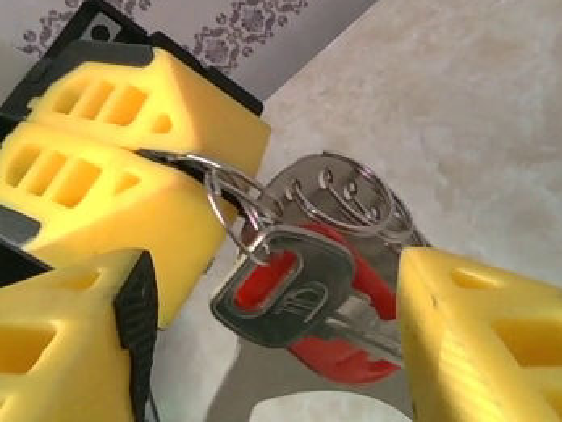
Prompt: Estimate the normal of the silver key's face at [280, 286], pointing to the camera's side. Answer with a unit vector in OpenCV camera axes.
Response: x=-0.01, y=0.67, z=-0.74

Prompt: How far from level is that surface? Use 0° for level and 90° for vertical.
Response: 86 deg

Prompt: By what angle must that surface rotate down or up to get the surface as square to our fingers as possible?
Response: Turn it up by 1 deg

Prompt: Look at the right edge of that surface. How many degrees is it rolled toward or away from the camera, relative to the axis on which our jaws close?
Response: Toward by 1 deg

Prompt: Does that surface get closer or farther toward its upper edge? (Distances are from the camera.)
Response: Closer

